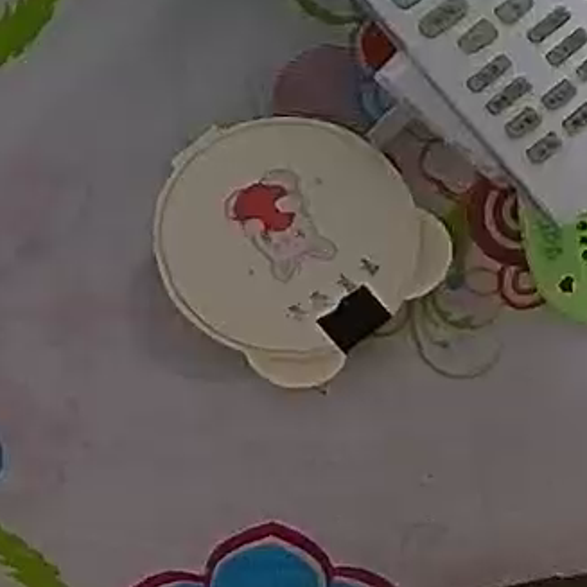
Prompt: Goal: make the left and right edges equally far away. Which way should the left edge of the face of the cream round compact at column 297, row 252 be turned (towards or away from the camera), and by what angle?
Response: turn it 2 degrees away from the camera

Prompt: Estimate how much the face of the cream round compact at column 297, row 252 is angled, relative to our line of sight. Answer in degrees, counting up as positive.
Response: -3

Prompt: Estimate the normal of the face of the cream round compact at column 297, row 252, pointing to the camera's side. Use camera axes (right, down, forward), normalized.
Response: x=0.02, y=0.08, z=-1.00

